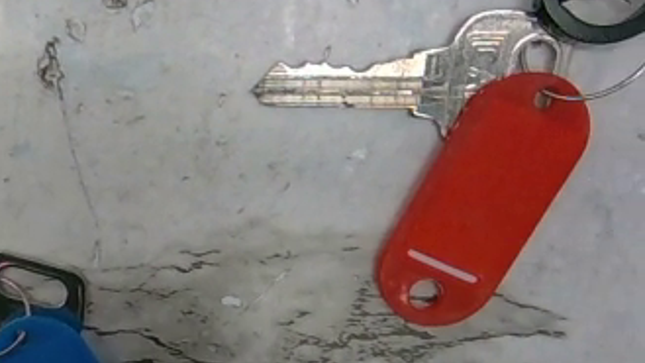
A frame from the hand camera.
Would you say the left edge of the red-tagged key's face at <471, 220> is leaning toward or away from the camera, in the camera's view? Toward the camera.
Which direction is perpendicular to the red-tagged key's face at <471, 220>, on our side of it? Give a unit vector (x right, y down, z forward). x=0.14, y=0.13, z=-0.98
